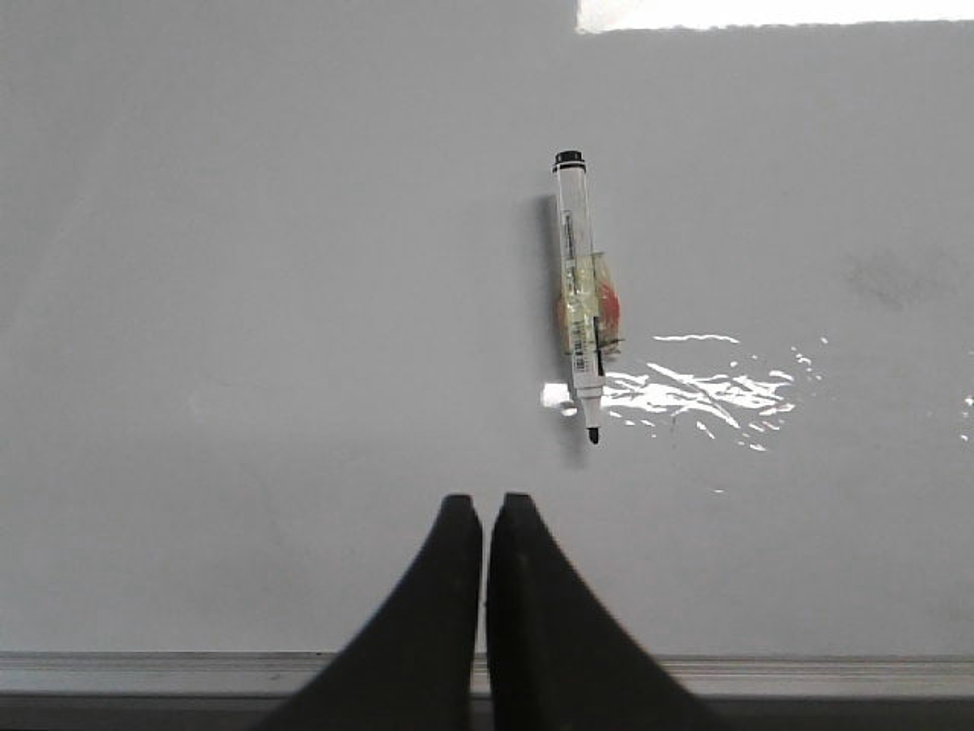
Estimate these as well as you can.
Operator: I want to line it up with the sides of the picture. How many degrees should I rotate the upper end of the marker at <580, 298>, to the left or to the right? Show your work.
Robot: Ends: upper <568, 151>; lower <593, 442>
Result: turn it 5° right
